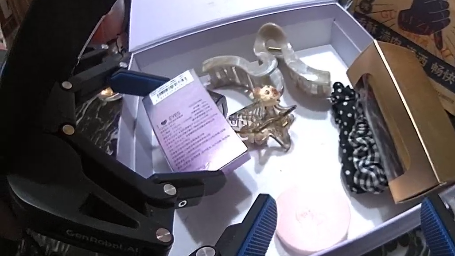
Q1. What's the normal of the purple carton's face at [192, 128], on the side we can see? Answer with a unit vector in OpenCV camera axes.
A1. [-0.11, -0.60, -0.79]

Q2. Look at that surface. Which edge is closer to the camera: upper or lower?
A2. The lower edge.

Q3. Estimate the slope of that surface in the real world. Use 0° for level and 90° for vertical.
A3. 7 degrees.

